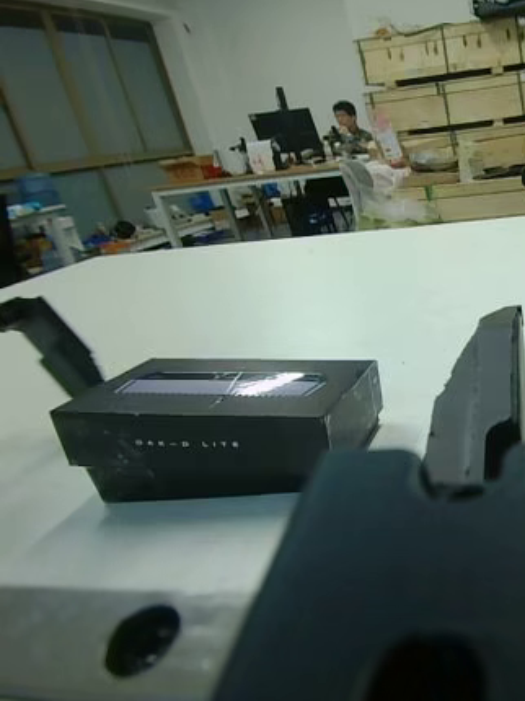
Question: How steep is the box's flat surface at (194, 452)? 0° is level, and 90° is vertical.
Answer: 84 deg

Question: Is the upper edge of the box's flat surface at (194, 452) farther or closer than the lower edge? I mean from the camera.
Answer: closer

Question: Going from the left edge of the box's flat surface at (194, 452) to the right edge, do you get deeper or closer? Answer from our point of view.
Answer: closer

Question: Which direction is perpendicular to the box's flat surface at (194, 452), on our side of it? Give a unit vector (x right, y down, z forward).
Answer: x=-0.49, y=0.33, z=-0.80

